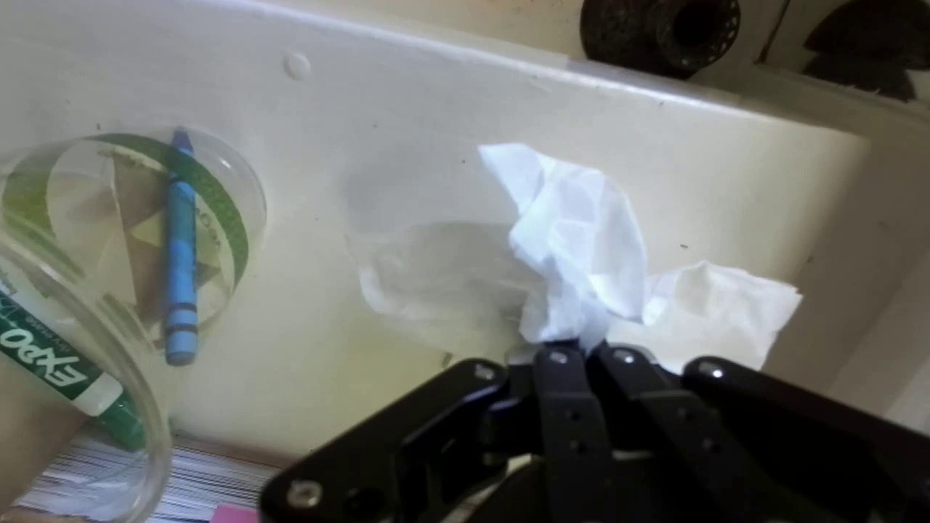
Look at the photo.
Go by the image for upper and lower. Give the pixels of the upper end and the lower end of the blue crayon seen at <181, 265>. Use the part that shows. <180, 166> and <181, 365>
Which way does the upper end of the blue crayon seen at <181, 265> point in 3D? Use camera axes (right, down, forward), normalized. (-0.24, -0.86, 0.45)
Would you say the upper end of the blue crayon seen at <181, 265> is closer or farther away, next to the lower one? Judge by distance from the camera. Farther away
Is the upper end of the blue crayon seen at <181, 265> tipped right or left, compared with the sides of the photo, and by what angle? 0°
